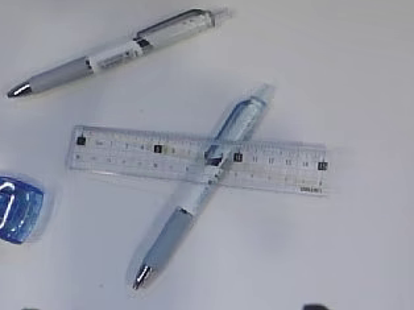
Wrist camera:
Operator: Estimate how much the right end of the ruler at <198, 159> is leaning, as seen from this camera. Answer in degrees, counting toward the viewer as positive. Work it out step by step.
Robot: Ends: right <329, 175>; left <68, 144>
Axis, left to right (right, down, forward): (0.99, 0.12, -0.09)
Result: 6
